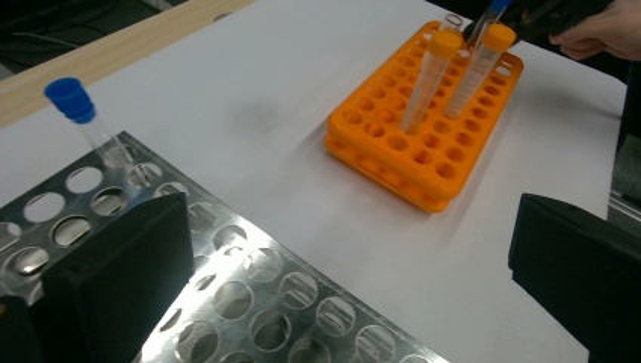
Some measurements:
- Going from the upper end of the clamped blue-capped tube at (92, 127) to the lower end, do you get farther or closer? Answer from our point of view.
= farther
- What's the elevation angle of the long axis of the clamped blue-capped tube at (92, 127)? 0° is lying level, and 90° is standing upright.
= 85 degrees
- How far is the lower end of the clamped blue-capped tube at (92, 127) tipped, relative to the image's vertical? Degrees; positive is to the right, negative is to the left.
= 39
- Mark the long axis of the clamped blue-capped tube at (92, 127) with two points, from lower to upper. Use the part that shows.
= (125, 167) and (55, 80)
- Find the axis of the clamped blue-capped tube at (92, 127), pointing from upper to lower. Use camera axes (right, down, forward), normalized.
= x=-0.09, y=0.50, z=0.86
